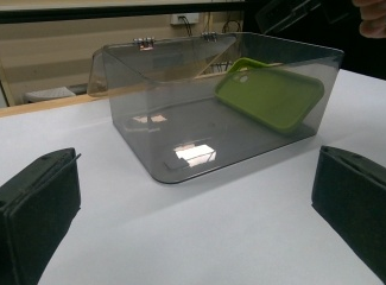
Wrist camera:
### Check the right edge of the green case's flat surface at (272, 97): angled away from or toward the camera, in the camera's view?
Away.

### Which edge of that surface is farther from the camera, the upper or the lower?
Lower.

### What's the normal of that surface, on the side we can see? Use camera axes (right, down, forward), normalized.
x=0.53, y=0.46, z=-0.71

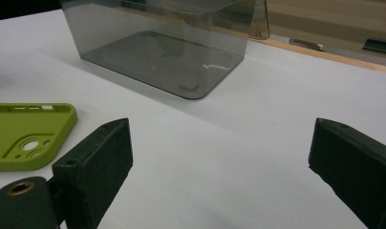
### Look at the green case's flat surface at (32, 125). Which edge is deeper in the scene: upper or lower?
Upper.

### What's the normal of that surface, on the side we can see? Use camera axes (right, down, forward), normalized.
x=0.00, y=-0.74, z=-0.67

